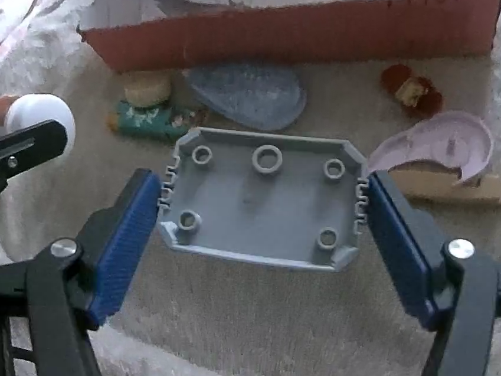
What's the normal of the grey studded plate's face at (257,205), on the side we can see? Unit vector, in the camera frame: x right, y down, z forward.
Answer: (-0.12, -0.25, -0.96)
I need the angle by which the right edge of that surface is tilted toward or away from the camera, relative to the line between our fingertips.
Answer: 6° toward the camera
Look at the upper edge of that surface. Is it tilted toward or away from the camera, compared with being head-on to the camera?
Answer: away from the camera
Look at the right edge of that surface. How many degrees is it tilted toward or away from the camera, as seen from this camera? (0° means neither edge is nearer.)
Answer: 6° toward the camera
